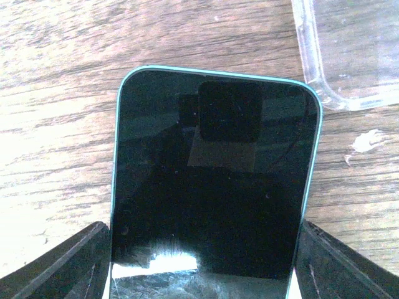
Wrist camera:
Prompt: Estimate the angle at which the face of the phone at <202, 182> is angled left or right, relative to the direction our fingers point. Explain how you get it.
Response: Normal (right, down, forward): [-0.02, 0.15, -0.99]
Fingers: [0.01, -0.42, 0.91]
Result: Left by 1 degree

